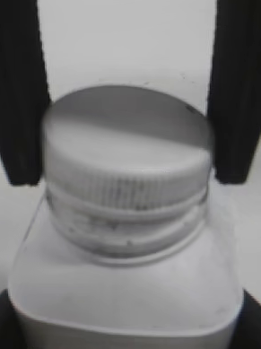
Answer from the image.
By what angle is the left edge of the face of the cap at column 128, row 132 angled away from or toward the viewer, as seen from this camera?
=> 5° toward.
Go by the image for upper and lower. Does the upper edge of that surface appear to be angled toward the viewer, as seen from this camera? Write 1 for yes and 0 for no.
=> 0
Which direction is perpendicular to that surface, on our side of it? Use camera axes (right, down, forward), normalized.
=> (0.06, -0.72, -0.69)
